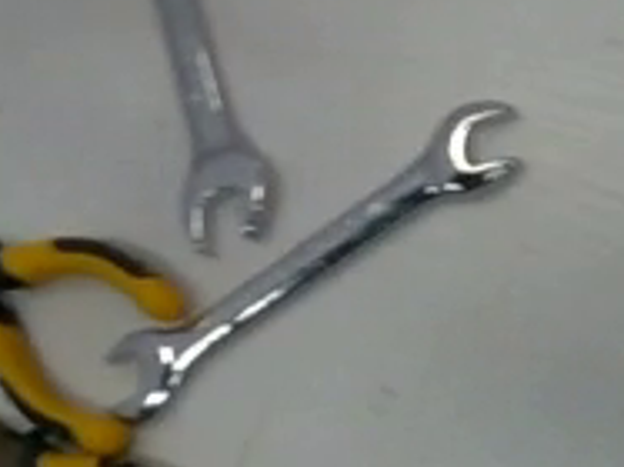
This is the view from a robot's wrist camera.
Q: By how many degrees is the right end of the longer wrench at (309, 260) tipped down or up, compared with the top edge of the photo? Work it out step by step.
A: Ends: right (518, 119); left (107, 396)
Result: 34 degrees up.
